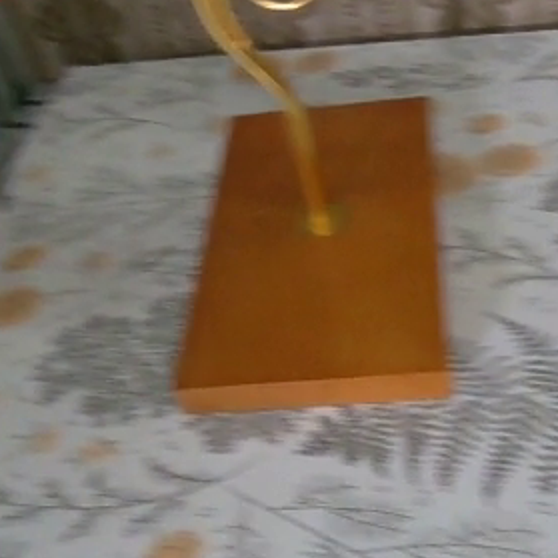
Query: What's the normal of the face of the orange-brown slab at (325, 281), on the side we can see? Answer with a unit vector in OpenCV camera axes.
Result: (-0.20, -0.72, -0.67)
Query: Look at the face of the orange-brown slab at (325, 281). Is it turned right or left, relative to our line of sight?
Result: left
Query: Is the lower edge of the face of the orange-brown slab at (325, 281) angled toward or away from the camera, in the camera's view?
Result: toward the camera
